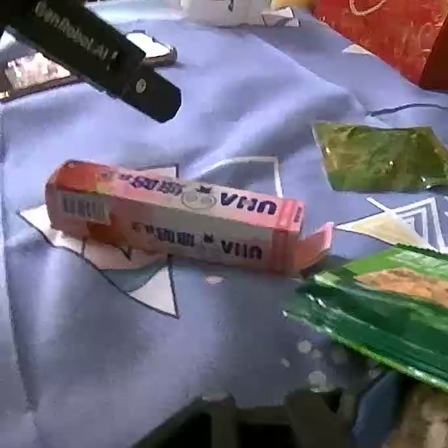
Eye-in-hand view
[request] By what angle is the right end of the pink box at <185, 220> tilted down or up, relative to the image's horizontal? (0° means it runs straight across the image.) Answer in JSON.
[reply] {"direction": "down", "degrees": 11}
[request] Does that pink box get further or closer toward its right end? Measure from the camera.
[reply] Closer.
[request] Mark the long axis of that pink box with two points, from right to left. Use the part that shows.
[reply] <330, 247> and <45, 191>
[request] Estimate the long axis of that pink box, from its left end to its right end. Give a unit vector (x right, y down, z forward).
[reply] [0.96, 0.18, -0.20]
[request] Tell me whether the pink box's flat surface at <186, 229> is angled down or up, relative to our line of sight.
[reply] Down.
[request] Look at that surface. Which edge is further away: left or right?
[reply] Left.
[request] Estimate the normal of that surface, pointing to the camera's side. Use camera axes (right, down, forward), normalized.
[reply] [-0.26, 0.44, -0.86]
